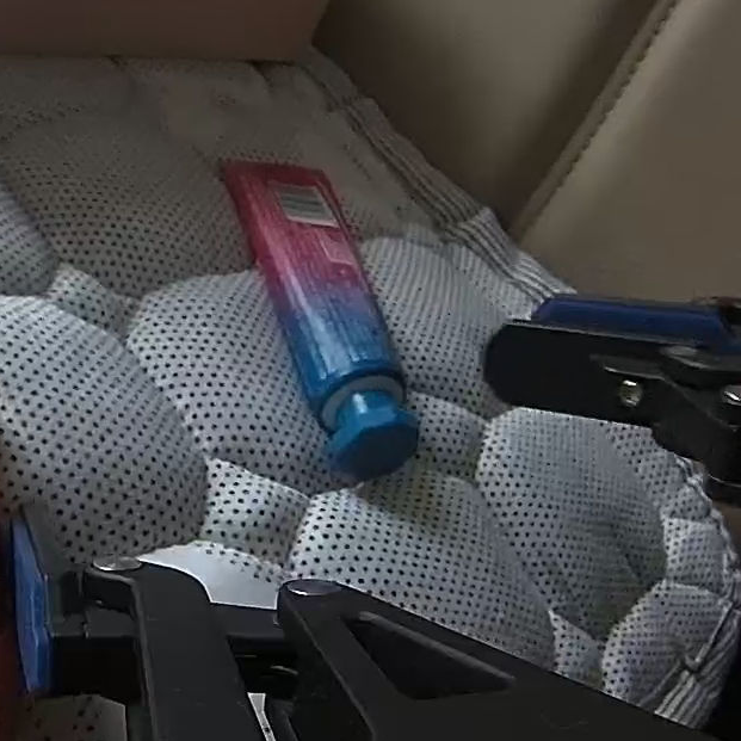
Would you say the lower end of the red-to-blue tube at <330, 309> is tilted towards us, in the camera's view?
yes
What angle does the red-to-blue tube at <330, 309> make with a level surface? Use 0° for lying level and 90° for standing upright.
3 degrees
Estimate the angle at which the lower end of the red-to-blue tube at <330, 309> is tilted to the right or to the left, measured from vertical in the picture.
right by 19 degrees
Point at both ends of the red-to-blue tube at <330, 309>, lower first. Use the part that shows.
<384, 475> and <267, 145>
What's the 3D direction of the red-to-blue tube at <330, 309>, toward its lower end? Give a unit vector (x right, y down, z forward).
x=0.27, y=0.73, z=-0.62
